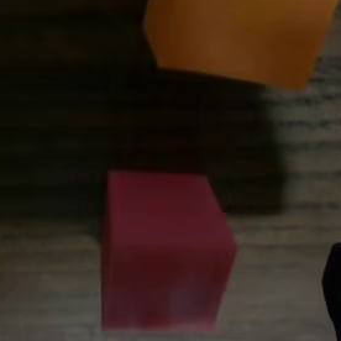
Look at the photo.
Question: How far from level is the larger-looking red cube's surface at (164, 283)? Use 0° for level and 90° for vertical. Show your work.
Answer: Normal (right, down, forward): x=0.15, y=0.51, z=-0.85
Up: x=0.17, y=0.53, z=-0.83
Result: 2 degrees.

